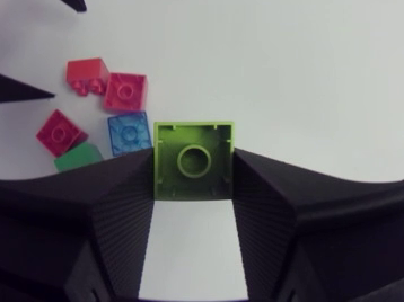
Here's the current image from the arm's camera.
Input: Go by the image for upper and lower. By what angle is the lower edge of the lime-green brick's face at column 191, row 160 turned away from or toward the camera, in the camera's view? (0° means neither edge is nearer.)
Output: 4° away
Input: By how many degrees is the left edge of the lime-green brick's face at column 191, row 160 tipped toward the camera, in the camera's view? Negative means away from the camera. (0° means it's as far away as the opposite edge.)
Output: 1
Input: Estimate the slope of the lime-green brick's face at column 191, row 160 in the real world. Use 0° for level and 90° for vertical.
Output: 10°
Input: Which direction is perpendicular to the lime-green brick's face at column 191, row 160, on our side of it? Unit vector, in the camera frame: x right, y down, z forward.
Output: x=0.06, y=0.04, z=-1.00
